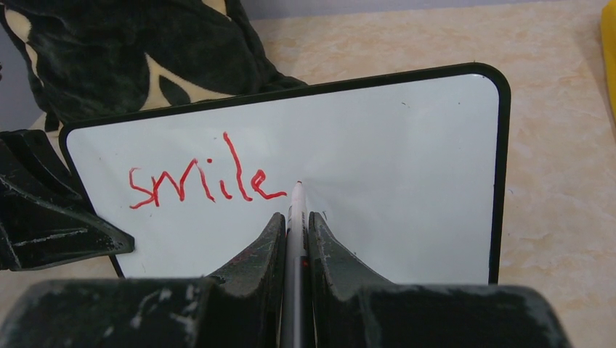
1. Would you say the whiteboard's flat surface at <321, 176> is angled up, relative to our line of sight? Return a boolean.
False
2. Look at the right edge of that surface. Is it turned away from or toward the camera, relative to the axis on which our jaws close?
Toward
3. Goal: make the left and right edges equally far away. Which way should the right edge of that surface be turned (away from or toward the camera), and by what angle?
Turn it 9° away from the camera
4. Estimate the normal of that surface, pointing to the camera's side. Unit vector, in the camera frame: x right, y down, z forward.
x=-0.18, y=0.38, z=-0.91
